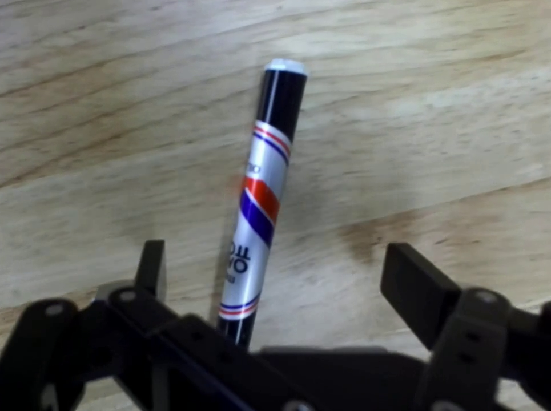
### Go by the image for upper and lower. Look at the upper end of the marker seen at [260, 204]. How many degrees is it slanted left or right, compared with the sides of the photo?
11 deg right

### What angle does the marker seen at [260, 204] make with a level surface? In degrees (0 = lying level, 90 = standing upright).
0 deg

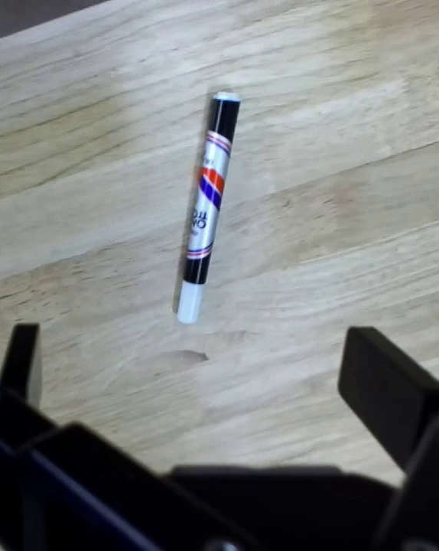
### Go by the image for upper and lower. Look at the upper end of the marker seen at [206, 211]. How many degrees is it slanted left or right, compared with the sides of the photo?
10 deg right

